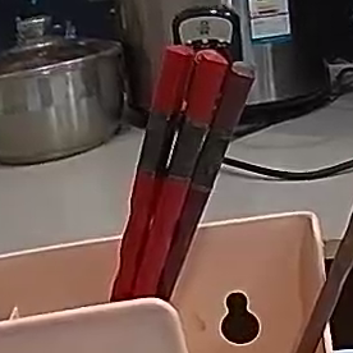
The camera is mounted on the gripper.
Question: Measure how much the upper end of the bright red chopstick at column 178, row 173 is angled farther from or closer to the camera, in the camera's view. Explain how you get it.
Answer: Ends: upper column 218, row 51; lower column 140, row 297
Axis, lower to upper (right, down, forward): (0.27, -0.90, -0.33)
Result: 20 degrees closer

